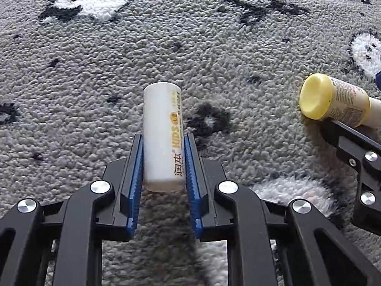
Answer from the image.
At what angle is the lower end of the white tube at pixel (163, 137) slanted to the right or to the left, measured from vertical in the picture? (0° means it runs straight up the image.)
4 degrees right
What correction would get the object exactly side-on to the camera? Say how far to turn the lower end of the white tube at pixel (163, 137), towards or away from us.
turn it 28 degrees away from us
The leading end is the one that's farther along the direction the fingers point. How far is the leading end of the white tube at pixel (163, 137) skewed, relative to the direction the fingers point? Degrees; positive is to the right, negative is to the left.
-4
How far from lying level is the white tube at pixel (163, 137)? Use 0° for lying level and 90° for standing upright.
4 degrees
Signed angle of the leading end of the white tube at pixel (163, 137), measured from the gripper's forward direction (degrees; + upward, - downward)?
35
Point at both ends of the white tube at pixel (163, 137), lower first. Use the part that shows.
(167, 192) and (159, 82)
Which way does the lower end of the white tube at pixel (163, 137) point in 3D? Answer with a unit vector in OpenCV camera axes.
x=0.12, y=0.90, z=-0.41
